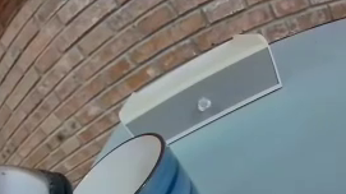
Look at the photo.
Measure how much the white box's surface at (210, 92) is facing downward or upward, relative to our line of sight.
Down by 13°
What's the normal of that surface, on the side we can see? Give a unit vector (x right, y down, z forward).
x=-0.01, y=0.25, z=-0.97
